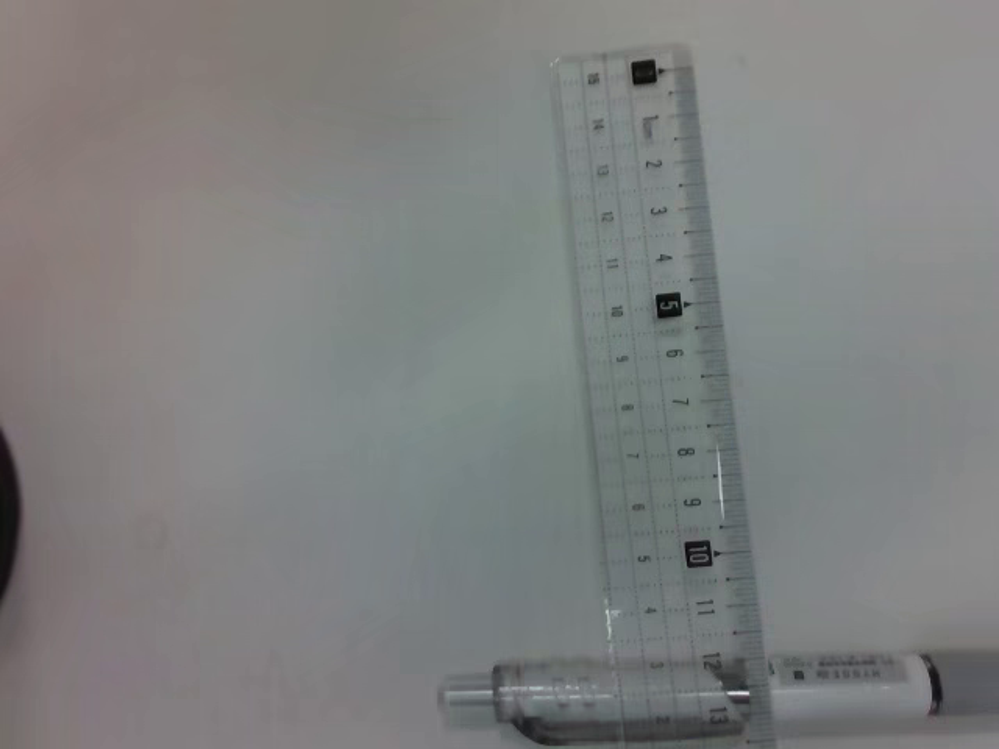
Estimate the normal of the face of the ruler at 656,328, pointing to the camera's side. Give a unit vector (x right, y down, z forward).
x=-0.02, y=-0.09, z=-1.00
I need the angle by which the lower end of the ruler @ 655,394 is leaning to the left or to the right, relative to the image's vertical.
to the right by 6°
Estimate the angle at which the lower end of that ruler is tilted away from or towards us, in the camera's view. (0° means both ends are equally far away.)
towards us by 4°
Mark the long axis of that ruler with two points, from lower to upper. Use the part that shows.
695,747 and 619,50
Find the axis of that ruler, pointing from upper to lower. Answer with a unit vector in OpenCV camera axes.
x=0.09, y=0.99, z=-0.10
